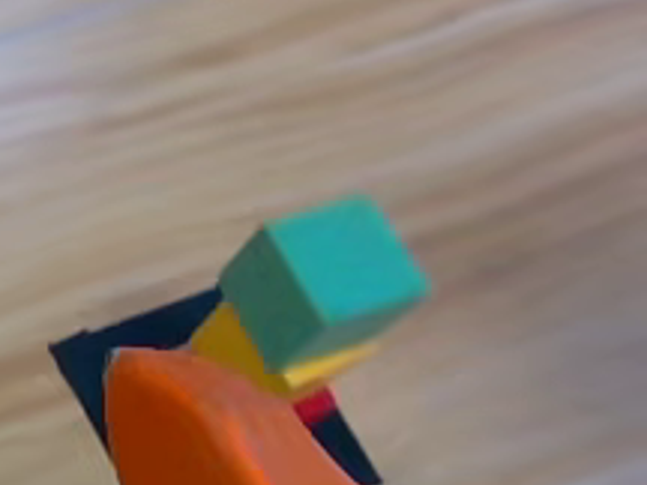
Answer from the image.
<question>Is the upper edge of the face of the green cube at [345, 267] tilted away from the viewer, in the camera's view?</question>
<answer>yep</answer>
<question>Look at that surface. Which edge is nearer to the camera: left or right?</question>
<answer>left</answer>
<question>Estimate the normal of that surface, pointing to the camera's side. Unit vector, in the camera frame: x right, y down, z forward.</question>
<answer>[0.37, -0.51, -0.77]</answer>
